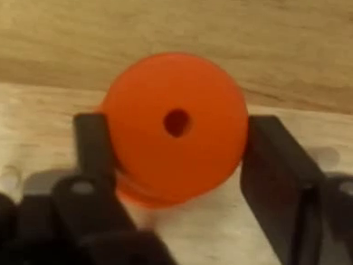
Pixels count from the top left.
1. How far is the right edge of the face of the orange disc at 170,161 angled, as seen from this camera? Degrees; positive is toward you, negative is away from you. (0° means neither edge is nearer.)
-6
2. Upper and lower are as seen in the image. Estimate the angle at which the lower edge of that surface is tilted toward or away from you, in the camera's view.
toward by 2 degrees
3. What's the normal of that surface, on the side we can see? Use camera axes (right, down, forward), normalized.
x=0.12, y=-0.07, z=-0.99
